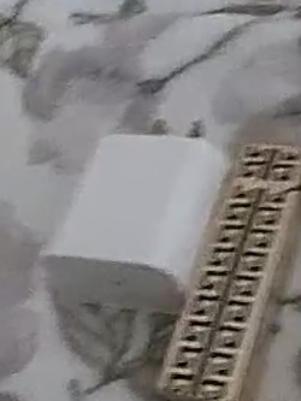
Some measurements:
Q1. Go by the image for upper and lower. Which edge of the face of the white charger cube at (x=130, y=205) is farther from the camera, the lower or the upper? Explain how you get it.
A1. Normal (right, down, forward): x=-0.28, y=-0.56, z=-0.78
Result: upper

